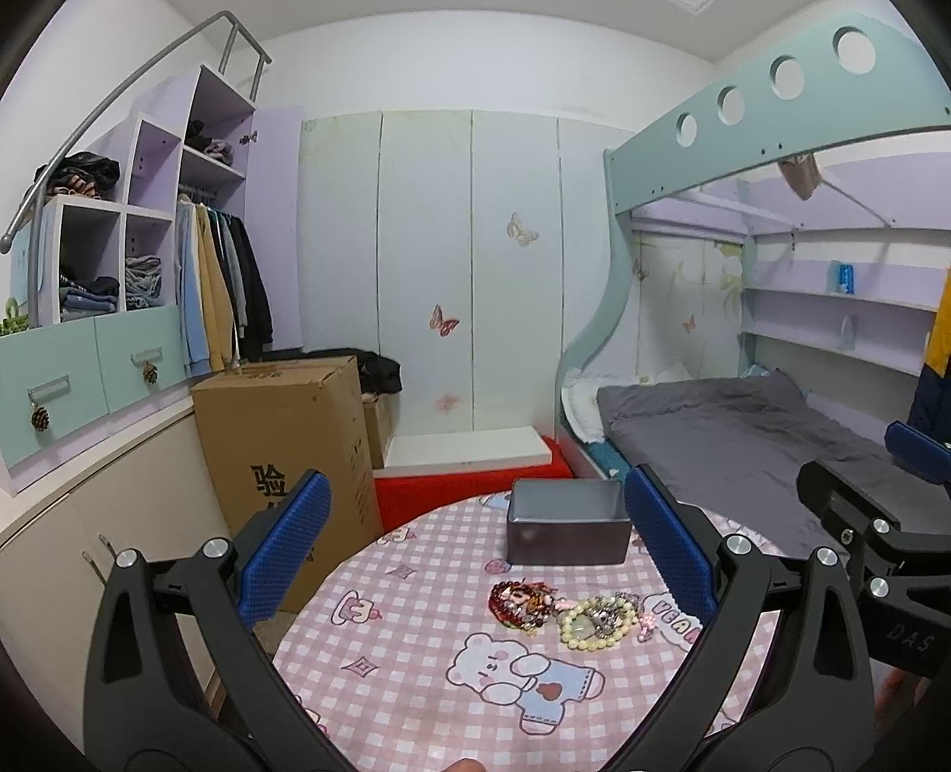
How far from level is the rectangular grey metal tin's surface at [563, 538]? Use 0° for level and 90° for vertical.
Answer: 89 deg
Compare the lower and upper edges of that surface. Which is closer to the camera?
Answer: the upper edge
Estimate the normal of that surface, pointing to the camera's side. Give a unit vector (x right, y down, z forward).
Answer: (-0.17, 0.26, -0.95)
